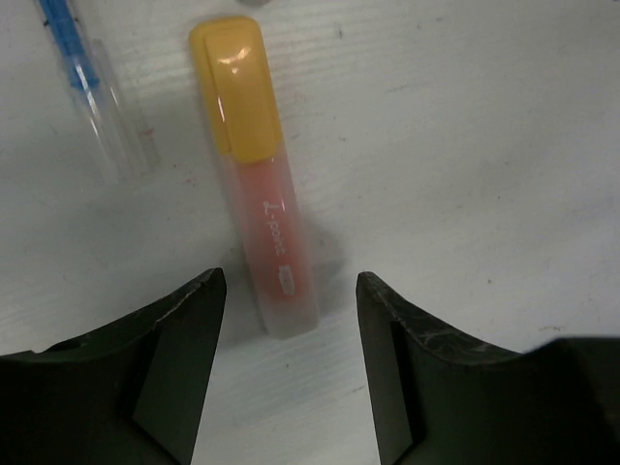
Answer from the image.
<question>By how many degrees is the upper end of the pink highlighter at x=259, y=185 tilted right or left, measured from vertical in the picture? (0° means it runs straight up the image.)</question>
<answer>14 degrees left</answer>
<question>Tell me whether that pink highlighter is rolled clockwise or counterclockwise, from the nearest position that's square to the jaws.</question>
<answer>counterclockwise</answer>
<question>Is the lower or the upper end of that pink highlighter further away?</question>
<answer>lower</answer>
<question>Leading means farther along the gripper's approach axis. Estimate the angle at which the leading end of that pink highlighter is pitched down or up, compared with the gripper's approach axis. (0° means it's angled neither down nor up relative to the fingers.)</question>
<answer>63 degrees up</answer>
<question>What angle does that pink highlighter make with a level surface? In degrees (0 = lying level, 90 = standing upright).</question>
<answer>3 degrees</answer>
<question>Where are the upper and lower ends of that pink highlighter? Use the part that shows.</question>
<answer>x=219, y=18 and x=295, y=334</answer>
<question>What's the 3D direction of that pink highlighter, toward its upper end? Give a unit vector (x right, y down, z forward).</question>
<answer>[-0.18, -0.91, -0.38]</answer>
